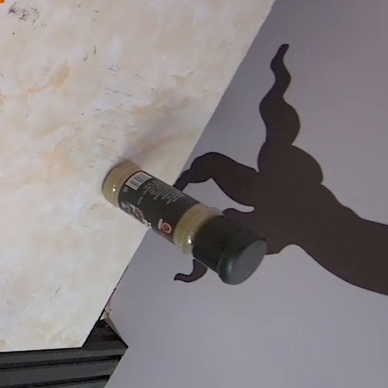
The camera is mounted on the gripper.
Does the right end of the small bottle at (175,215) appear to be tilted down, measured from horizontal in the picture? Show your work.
Ends: right (256,268); left (109,172)
Result: Yes.
